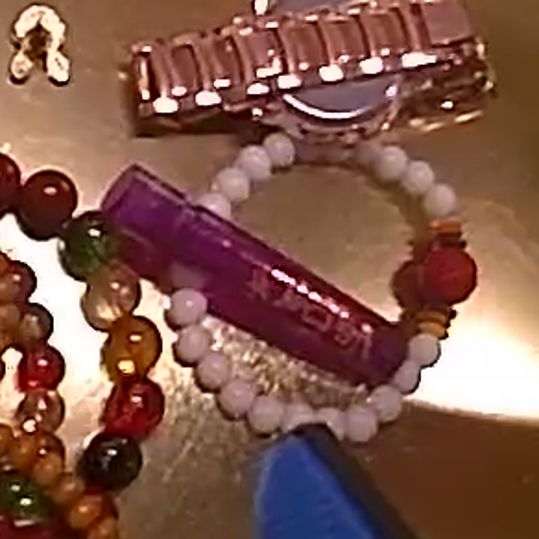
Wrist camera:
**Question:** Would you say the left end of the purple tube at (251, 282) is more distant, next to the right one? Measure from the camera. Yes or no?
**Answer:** no

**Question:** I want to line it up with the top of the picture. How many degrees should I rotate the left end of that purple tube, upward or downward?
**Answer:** turn it 31 deg downward

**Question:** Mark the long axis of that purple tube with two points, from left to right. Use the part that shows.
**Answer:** (104, 196) and (397, 370)

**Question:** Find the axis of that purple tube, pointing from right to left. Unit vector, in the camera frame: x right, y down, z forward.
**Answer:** (-0.82, -0.48, -0.31)

